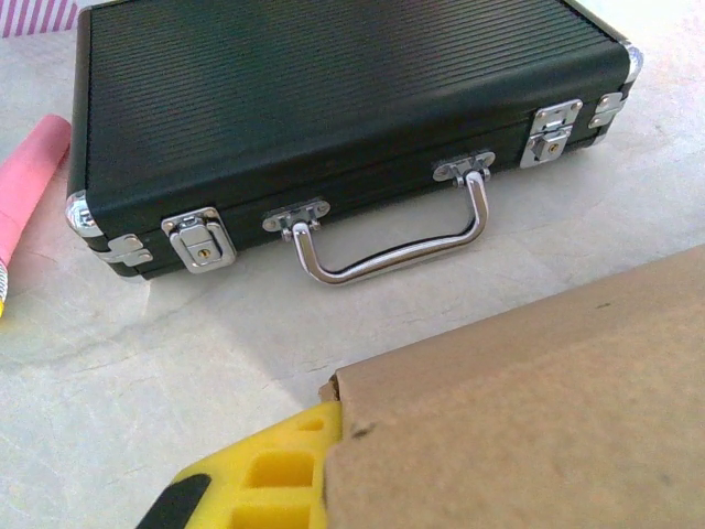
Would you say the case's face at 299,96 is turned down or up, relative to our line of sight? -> up
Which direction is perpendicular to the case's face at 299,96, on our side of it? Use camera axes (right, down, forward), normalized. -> (-0.07, -0.53, -0.84)
